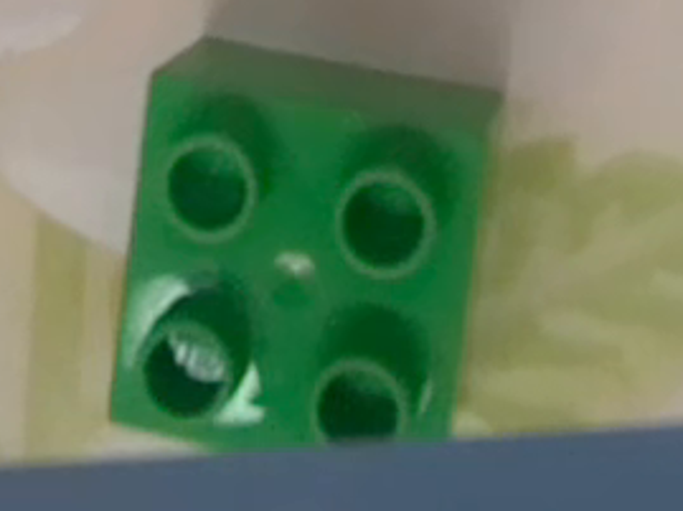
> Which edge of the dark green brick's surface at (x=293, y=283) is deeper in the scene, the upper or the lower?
Lower
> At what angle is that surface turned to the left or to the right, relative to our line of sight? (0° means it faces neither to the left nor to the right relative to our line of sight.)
Left by 9°
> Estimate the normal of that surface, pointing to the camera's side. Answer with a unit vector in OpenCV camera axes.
(-0.13, 0.30, -0.94)
